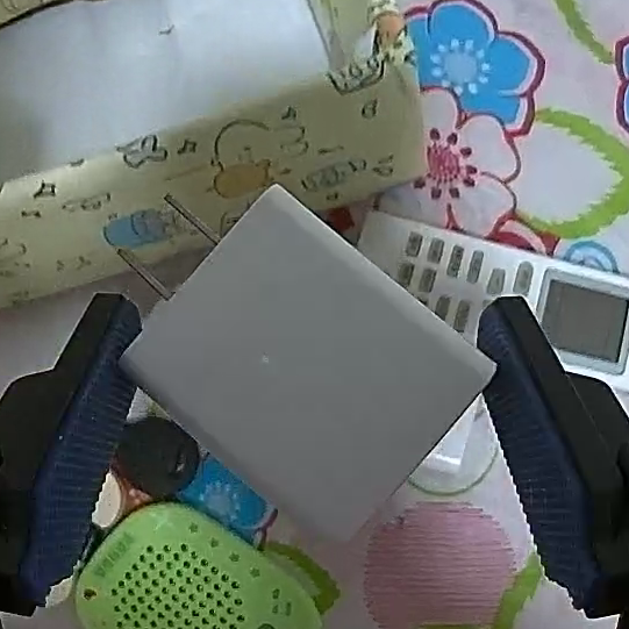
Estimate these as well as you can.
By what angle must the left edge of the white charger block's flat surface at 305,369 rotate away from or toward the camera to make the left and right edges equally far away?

Turn it 2° toward the camera

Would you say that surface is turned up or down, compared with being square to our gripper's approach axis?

Up

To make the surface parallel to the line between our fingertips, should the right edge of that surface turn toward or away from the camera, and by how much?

Turn it 2° away from the camera

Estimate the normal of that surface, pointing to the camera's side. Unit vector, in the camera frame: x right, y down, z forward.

(-0.03, -0.09, -1.00)

